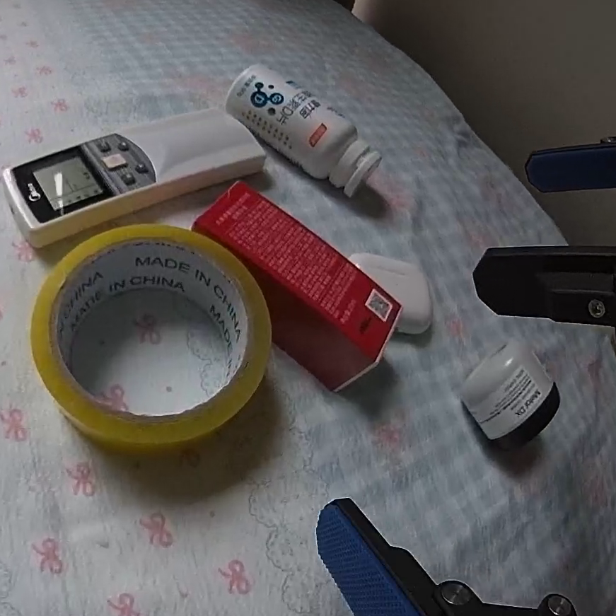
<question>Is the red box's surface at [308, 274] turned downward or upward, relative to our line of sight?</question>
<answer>Upward.</answer>
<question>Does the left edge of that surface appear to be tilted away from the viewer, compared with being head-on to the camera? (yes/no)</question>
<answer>No.</answer>
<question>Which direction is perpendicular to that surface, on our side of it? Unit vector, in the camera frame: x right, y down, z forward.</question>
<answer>x=0.40, y=-0.48, z=-0.78</answer>
